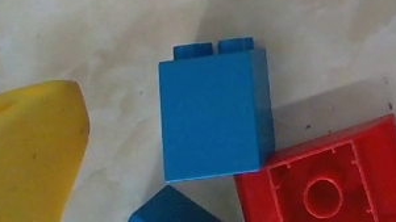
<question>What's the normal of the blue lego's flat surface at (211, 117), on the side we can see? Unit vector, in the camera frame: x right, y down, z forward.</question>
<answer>[-0.29, 0.13, -0.95]</answer>
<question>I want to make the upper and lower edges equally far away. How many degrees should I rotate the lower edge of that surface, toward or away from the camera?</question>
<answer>turn it toward the camera by 8 deg</answer>
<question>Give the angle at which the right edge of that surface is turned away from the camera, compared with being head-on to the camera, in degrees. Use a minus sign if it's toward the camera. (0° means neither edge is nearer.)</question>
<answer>-16</answer>
